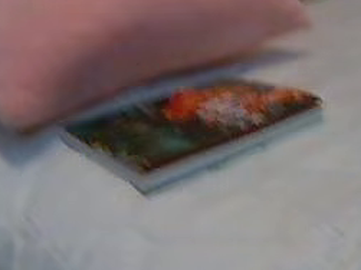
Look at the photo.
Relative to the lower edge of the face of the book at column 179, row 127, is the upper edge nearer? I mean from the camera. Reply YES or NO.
NO
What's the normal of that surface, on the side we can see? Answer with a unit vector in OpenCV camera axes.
[-0.09, -0.92, -0.39]
